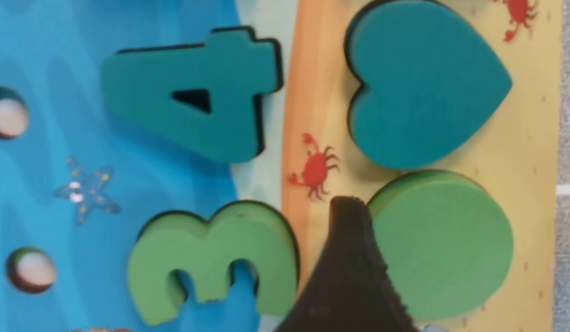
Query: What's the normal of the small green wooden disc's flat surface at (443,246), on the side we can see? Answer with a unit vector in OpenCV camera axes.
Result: x=0.01, y=0.29, z=-0.96
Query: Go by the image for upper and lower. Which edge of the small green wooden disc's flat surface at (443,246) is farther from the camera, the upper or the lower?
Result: The lower edge.
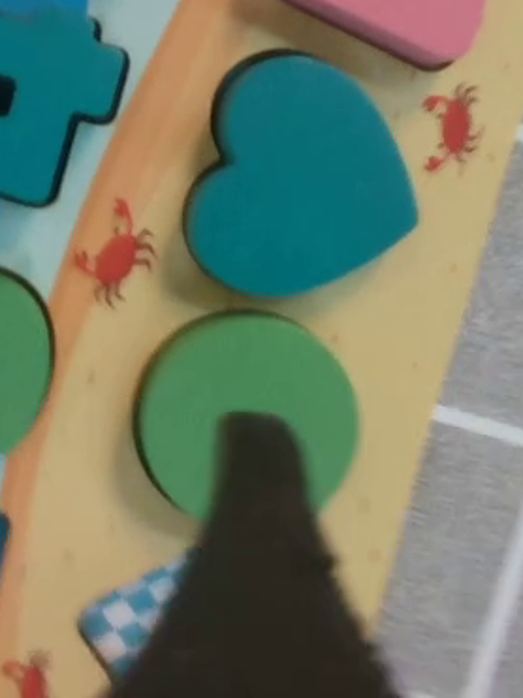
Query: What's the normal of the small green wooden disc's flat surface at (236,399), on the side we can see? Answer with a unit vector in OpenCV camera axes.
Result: x=0.19, y=0.19, z=-0.96
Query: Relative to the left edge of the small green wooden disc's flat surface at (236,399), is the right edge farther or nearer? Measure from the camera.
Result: Farther.
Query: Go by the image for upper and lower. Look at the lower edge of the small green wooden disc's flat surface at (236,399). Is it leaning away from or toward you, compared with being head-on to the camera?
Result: Away from me.
